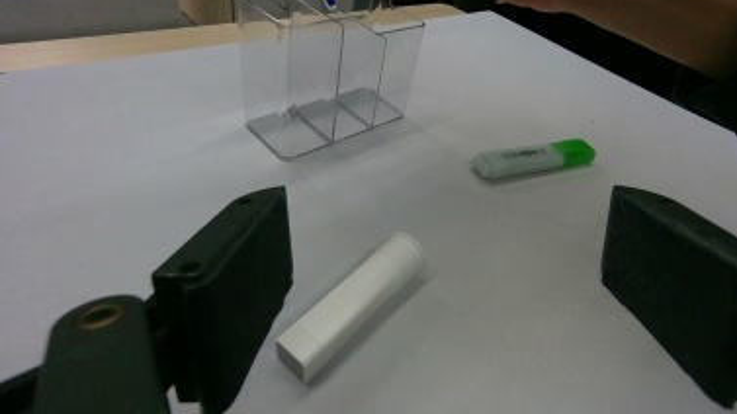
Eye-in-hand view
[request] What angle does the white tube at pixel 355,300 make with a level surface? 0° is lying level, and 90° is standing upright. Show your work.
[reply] Ends: left 285,364; right 418,243
Axis, right to left (right, down, forward): (-0.67, 0.49, -0.55)
Up: (0.12, -0.71, -0.69)
Result: 2°
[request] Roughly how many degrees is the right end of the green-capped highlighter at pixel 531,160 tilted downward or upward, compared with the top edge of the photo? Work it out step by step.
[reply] Ends: right 595,150; left 472,170
Result: 9° up
